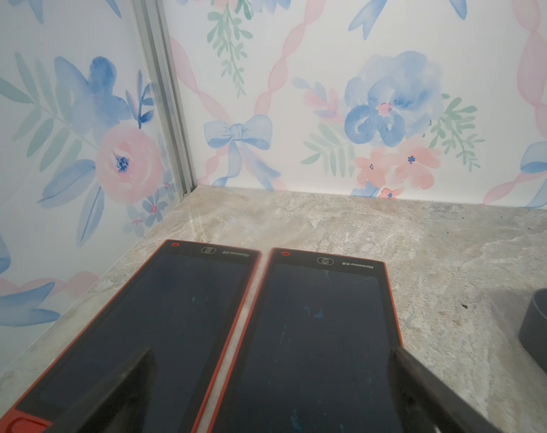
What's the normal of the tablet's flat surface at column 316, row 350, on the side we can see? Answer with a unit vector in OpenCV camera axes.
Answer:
x=-0.04, y=-0.86, z=-0.51
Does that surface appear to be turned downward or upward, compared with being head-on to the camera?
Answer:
Up.
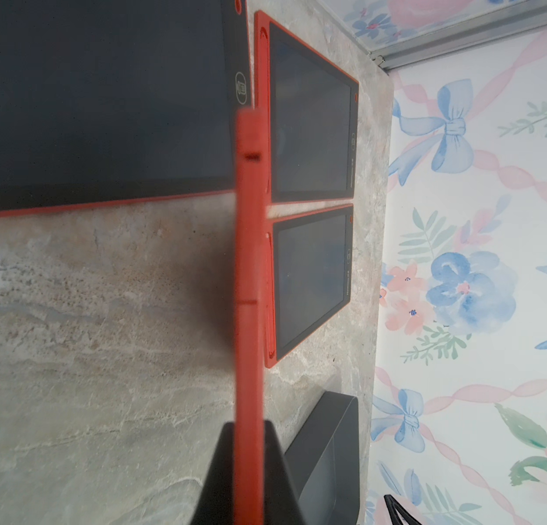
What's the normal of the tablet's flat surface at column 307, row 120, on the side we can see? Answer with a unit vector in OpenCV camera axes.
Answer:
x=0.82, y=0.11, z=-0.56
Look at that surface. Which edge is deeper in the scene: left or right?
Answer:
Right.
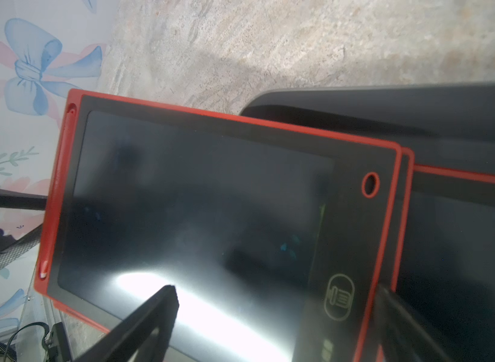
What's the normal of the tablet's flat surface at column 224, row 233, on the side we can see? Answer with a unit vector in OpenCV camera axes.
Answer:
x=-0.41, y=-0.08, z=-0.91
